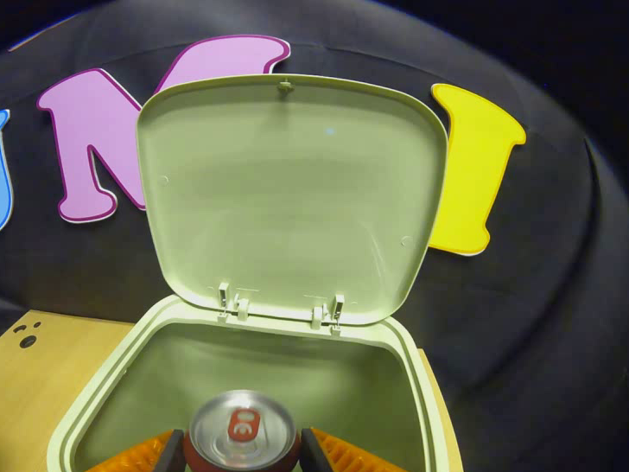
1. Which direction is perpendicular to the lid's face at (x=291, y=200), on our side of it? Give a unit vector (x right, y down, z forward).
[-0.05, 0.36, -0.93]
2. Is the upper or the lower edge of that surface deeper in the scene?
the lower edge
